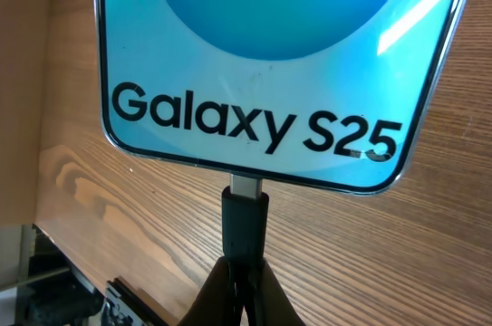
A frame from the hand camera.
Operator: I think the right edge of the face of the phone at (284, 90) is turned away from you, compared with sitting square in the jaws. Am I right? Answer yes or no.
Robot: No.
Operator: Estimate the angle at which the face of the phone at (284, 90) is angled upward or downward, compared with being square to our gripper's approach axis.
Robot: Up by 6°.
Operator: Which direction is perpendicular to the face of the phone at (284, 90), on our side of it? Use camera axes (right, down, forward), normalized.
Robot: x=-0.16, y=0.31, z=-0.94
